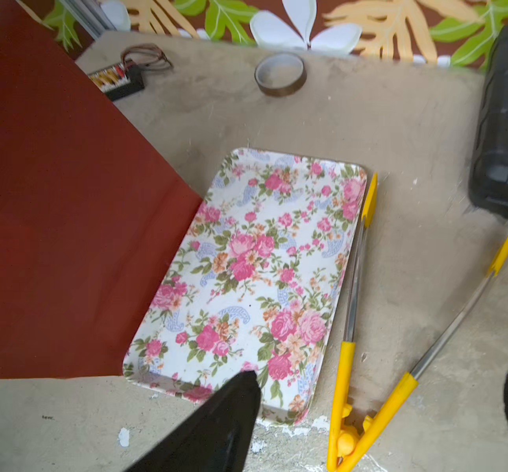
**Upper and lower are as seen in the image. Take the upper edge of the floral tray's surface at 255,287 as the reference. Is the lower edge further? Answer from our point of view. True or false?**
false

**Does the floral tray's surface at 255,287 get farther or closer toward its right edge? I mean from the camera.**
closer

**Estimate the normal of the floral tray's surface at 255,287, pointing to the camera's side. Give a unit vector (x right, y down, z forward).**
(-0.42, -0.40, -0.82)

